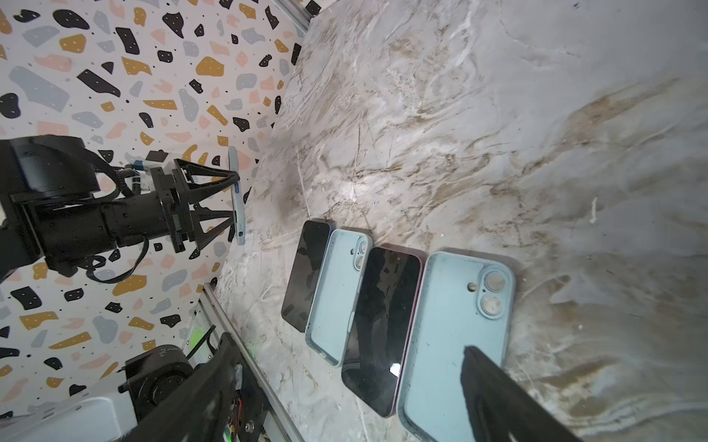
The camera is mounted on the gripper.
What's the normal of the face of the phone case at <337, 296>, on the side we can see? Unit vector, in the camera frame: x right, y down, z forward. (-0.66, -0.28, -0.69)
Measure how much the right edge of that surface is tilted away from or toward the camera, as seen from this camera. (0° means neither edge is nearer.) Toward by 45°.
